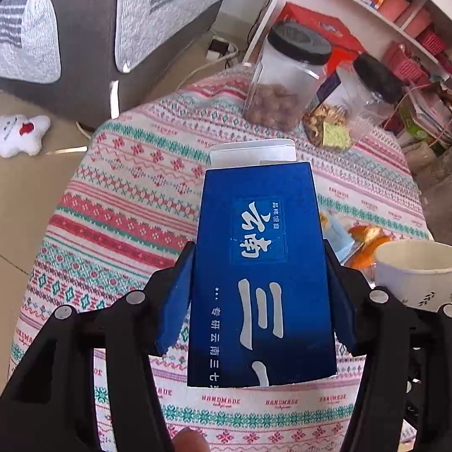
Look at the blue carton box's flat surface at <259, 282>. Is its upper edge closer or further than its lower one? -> further
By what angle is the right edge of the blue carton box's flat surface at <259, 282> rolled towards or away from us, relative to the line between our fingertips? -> 7 degrees towards us
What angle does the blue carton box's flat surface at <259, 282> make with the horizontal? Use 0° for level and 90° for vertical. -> 29 degrees
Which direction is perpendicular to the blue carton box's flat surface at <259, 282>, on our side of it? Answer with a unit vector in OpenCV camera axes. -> x=-0.20, y=-0.46, z=-0.86
